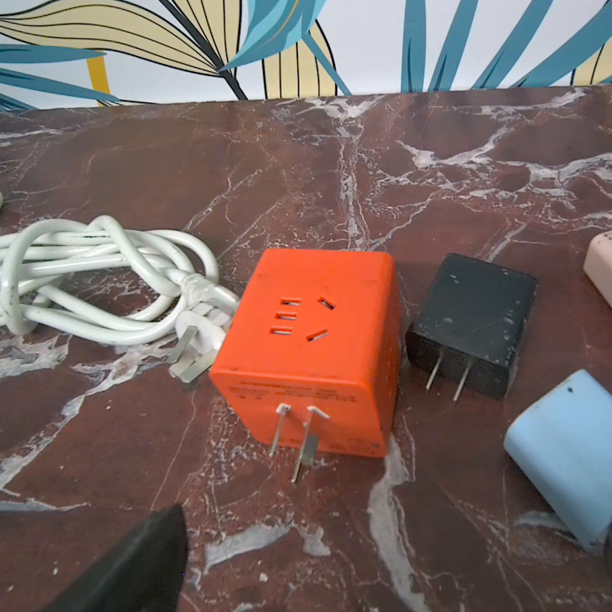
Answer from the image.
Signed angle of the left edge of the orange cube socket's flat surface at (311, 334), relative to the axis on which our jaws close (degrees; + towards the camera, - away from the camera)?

-6

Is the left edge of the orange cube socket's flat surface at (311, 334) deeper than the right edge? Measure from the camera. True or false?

true

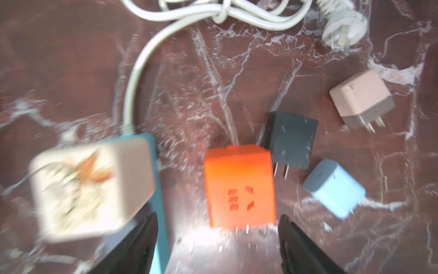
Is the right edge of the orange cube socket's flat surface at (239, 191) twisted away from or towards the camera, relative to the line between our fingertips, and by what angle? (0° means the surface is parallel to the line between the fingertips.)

0°

